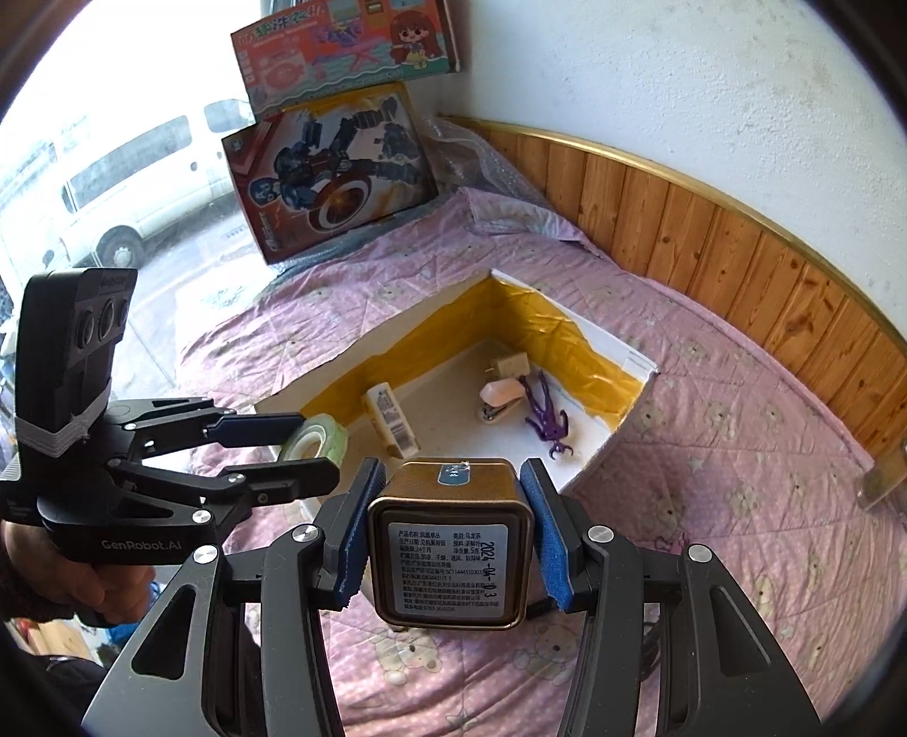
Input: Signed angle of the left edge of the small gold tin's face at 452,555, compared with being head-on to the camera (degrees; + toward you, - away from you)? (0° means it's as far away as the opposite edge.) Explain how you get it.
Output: Normal (right, down, forward): x=-0.03, y=-0.15, z=-0.99
Result: -2
